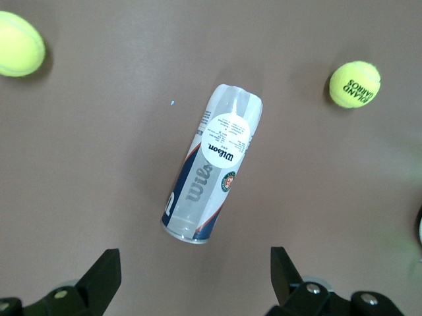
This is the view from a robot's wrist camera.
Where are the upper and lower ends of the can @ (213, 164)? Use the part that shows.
(245, 90) and (181, 240)
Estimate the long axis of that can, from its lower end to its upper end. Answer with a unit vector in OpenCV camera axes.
(0.39, -0.92, -0.08)
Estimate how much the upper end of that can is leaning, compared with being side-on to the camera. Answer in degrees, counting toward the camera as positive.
6
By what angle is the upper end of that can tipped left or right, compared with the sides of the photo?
23° right
